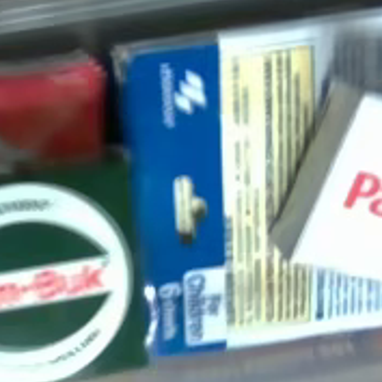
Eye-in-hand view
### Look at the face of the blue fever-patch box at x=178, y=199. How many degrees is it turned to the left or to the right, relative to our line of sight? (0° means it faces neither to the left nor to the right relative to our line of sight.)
Right by 16 degrees

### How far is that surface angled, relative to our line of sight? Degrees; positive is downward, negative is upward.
12

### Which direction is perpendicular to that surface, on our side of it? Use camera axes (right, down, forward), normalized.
x=0.28, y=0.19, z=-0.94

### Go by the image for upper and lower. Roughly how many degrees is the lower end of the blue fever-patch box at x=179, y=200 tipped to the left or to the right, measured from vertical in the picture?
Right by 5 degrees

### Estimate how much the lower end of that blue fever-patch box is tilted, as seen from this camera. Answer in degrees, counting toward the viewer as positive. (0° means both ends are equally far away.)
-14

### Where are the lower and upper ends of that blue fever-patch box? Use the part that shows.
x=192, y=353 and x=164, y=40

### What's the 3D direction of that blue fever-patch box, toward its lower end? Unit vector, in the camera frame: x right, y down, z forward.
x=0.10, y=0.97, z=0.22

